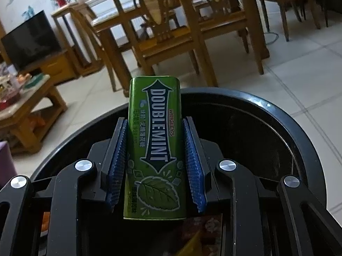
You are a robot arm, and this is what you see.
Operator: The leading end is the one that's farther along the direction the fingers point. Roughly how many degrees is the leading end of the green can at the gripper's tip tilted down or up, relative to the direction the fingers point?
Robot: up by 49 deg
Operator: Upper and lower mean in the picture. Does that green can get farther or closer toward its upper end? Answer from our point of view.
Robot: farther
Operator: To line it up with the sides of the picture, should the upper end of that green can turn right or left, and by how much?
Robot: turn it right by 1 deg
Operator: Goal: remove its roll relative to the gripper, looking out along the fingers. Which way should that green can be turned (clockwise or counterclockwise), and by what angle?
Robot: turn it clockwise by 2 deg
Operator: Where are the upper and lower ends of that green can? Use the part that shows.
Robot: 152,76 and 156,220
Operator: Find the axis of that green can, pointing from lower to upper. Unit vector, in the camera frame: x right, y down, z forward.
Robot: (-0.05, -0.97, 0.22)
